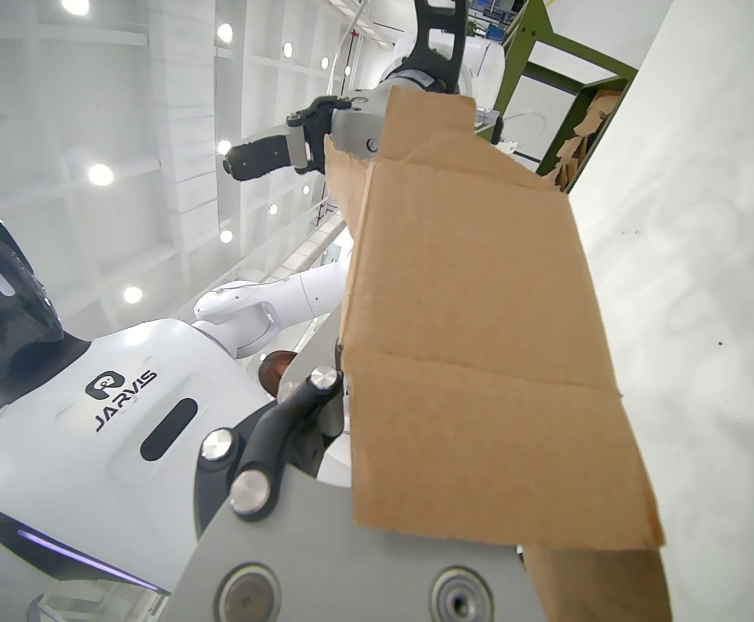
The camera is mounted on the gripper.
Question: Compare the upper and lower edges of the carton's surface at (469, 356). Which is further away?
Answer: the upper edge

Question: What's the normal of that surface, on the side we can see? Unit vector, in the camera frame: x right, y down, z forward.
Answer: x=0.06, y=-0.48, z=-0.88

